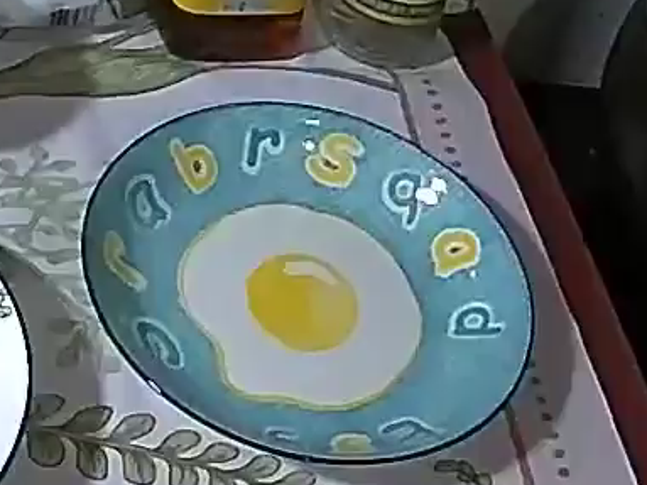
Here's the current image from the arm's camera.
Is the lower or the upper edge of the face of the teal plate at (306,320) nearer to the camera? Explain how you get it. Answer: Normal (right, down, forward): [0.23, -0.65, -0.72]
Result: The lower edge.
